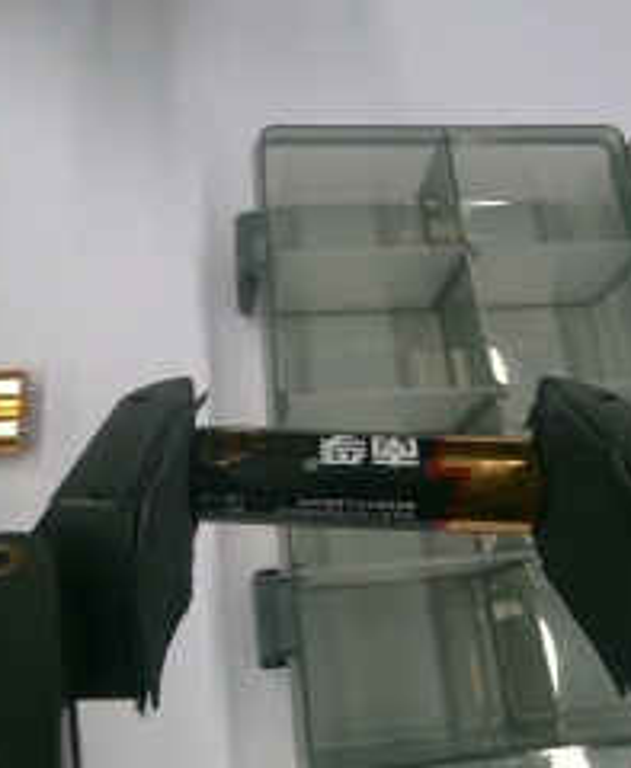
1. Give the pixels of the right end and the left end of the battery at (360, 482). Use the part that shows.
(536, 488) and (190, 475)
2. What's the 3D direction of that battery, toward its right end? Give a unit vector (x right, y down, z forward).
x=1.00, y=0.03, z=-0.03
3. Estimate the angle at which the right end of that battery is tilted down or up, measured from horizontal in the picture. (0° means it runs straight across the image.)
Down by 2°
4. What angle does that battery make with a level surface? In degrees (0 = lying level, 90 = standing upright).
6°
